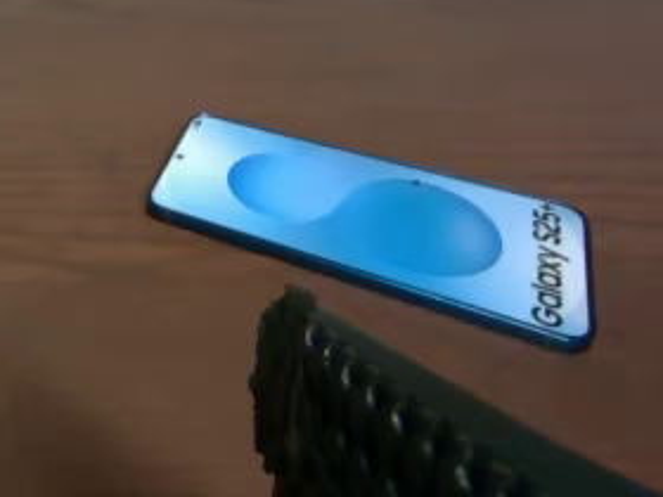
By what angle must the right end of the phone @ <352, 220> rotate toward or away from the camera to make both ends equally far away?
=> 0 degrees
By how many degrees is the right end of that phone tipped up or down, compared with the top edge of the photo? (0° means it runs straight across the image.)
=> 16 degrees down
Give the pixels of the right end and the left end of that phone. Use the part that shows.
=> <604, 295> and <159, 163>
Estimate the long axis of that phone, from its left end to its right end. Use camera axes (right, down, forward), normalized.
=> (0.96, 0.29, -0.01)
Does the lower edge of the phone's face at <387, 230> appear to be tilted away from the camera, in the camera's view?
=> No
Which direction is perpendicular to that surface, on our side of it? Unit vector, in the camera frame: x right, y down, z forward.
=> (0.19, -0.66, -0.72)
